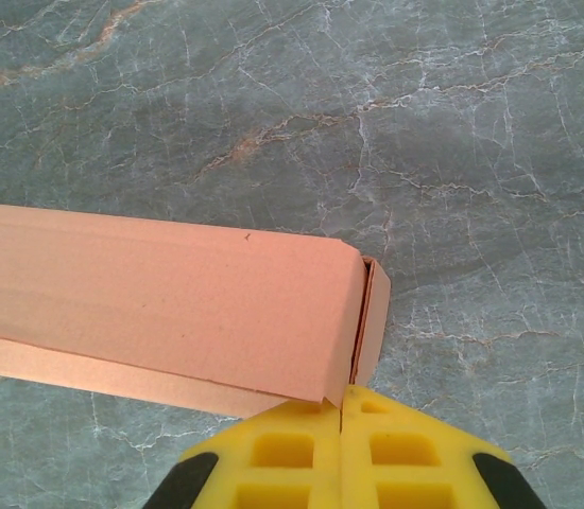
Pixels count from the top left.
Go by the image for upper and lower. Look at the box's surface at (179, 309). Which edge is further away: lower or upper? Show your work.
Normal (right, down, forward): x=-0.22, y=-0.49, z=-0.84
Result: Upper
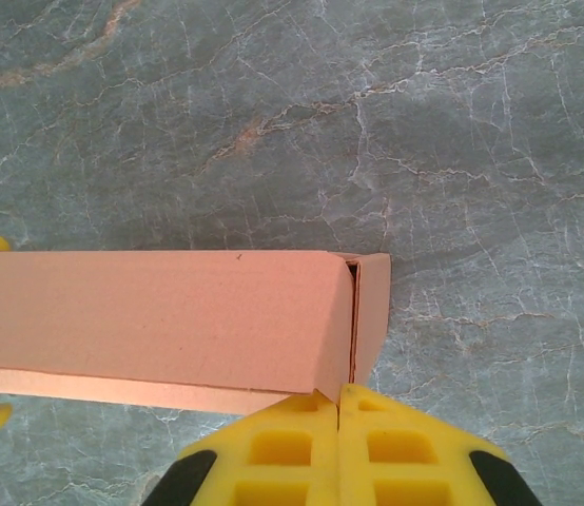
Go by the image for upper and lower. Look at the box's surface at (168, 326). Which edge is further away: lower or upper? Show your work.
Normal (right, down, forward): x=-0.28, y=-0.67, z=-0.69
Result: Upper
